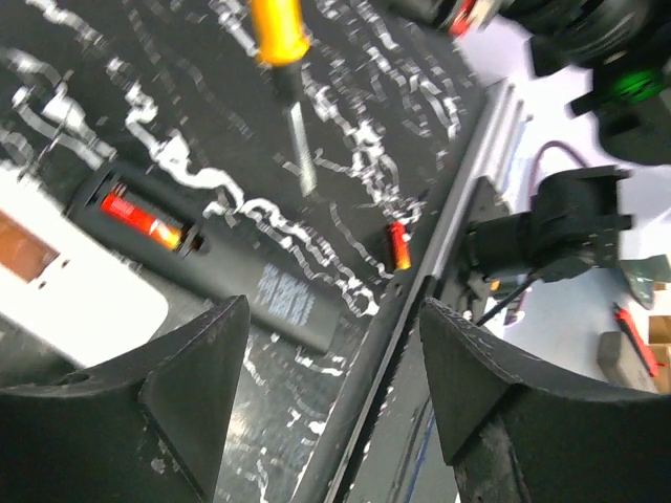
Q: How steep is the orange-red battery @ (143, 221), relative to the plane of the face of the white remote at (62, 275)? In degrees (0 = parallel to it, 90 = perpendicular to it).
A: 2°
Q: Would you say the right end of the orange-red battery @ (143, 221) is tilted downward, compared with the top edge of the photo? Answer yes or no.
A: Yes
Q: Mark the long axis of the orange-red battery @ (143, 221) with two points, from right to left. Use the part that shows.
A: (180, 243) and (104, 199)
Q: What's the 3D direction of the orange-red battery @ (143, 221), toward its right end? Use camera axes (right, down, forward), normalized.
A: x=0.73, y=0.51, z=0.45
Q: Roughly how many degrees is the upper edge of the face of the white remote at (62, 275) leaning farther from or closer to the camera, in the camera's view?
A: 8° farther
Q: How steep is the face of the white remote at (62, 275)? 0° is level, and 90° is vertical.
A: 1°
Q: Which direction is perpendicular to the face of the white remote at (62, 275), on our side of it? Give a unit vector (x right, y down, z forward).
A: x=0.63, y=-0.18, z=-0.76
